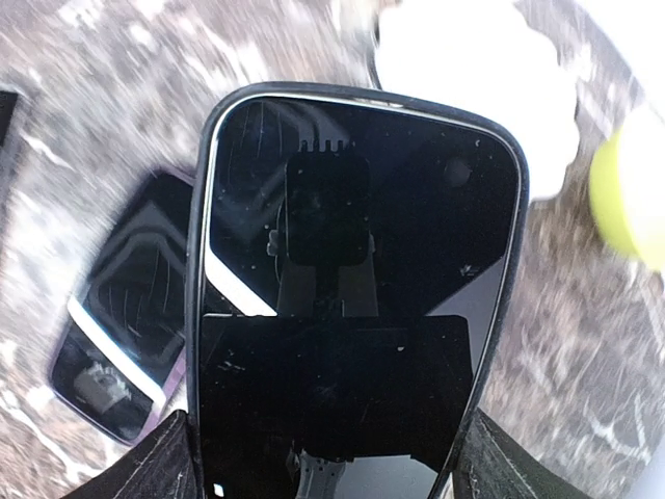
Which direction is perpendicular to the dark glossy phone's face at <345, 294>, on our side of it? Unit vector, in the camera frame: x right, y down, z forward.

(0.04, 0.13, -0.99)

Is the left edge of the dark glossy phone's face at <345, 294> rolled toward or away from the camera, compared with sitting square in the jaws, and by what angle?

1 degree toward the camera

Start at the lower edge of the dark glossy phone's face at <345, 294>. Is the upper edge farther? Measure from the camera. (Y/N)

N

